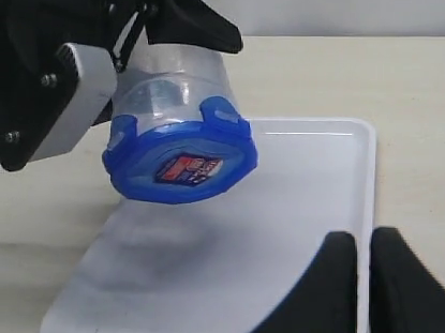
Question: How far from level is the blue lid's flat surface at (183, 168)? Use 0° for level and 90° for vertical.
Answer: 70 degrees

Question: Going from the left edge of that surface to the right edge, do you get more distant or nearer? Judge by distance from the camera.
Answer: more distant

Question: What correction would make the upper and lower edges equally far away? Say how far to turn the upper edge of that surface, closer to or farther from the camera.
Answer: turn it farther from the camera by 53 degrees

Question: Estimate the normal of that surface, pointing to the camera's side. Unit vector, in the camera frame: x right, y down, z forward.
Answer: (0.26, 0.77, -0.58)

